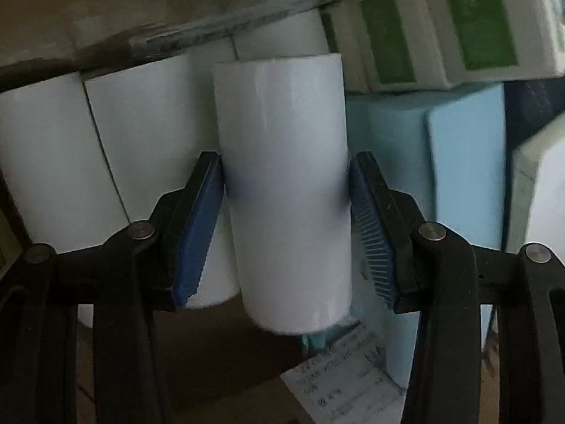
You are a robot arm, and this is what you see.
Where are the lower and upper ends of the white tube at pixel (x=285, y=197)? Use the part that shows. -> (x=299, y=333) and (x=273, y=59)
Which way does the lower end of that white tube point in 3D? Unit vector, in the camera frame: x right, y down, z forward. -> [0.09, 0.90, 0.43]
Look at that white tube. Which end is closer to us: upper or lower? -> upper
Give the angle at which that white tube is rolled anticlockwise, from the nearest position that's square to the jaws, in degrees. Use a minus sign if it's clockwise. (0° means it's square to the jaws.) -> 5
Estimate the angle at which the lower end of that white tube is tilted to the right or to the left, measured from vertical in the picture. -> 5 degrees right
